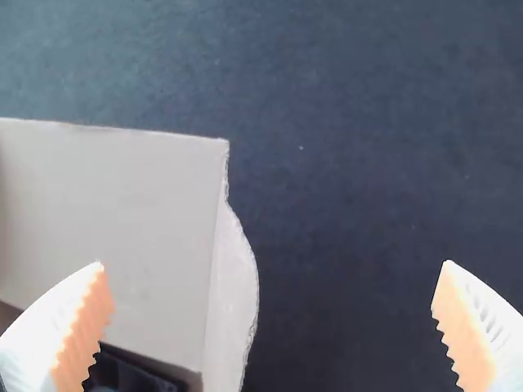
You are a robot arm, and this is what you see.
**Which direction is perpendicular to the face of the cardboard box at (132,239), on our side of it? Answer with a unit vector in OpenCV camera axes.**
x=-0.19, y=0.20, z=-0.96

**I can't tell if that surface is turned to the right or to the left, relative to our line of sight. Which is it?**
To the left

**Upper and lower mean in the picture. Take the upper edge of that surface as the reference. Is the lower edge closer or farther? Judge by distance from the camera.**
Farther

